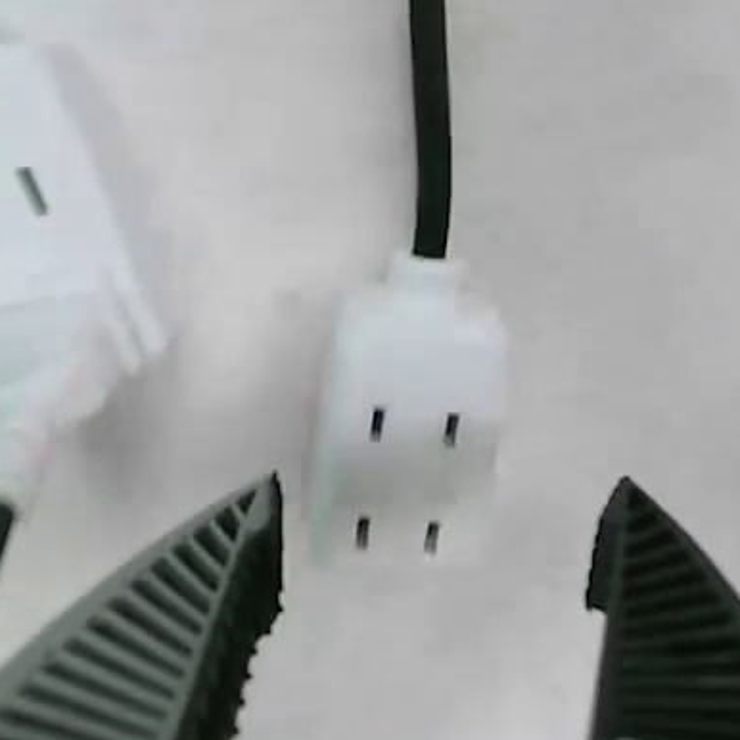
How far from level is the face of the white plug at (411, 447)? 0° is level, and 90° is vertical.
1°
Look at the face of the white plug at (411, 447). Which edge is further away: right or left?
Right
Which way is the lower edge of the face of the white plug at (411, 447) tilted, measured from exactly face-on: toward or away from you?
Away
